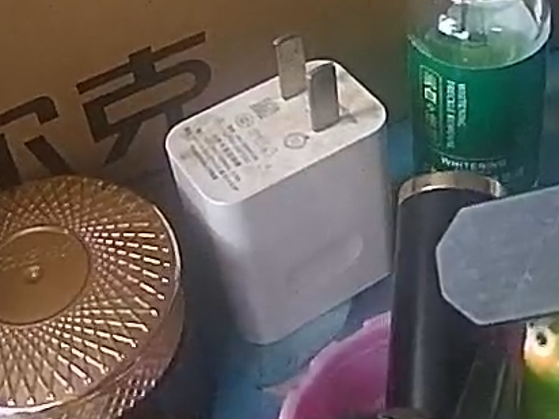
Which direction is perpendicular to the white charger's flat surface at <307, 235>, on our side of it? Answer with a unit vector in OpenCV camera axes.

[0.48, 0.58, -0.66]

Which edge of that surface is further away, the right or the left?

Right

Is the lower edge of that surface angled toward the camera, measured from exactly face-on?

No

